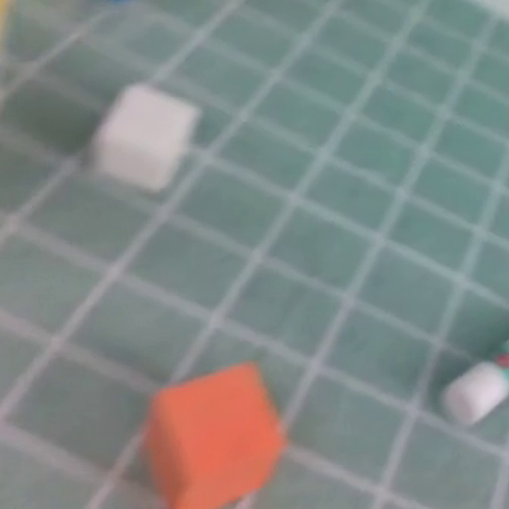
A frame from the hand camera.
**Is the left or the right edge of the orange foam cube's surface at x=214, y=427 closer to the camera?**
The left edge.

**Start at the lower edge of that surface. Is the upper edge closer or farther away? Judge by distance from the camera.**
Farther away.

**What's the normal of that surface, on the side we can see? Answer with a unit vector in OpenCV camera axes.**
[0.23, -0.57, -0.79]

